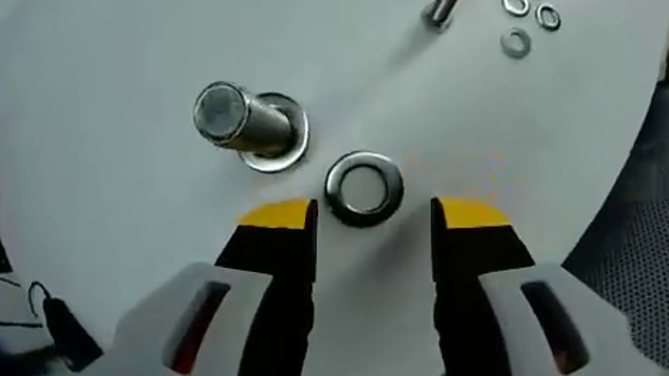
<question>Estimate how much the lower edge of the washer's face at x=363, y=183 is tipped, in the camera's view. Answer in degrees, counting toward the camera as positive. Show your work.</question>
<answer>Normal (right, down, forward): [-0.06, 0.11, -0.99]
Result: -5</answer>
